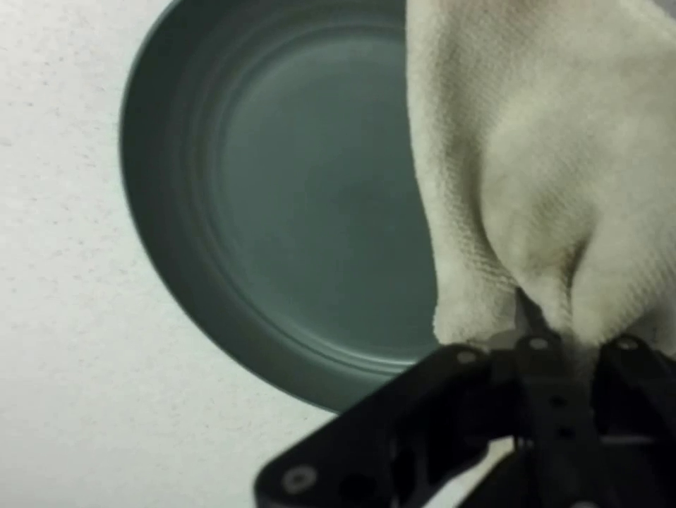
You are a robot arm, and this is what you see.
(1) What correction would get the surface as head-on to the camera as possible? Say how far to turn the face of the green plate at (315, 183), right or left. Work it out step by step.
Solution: Normal (right, down, forward): [-0.34, 0.45, -0.82]
Result: Turn it right by 24°.
